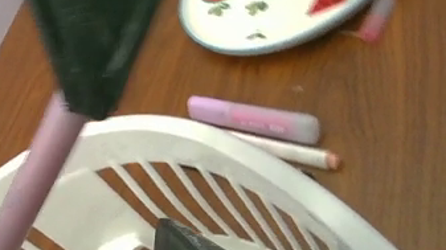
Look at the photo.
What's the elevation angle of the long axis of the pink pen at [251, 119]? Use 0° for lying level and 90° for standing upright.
1 degree
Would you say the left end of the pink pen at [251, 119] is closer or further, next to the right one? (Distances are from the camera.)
Further
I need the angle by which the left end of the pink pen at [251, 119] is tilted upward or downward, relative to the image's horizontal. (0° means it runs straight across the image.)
11 degrees upward
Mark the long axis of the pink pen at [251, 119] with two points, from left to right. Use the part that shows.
[187, 106] and [320, 133]
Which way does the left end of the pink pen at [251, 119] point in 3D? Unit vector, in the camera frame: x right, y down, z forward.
[-0.82, -0.20, 0.54]
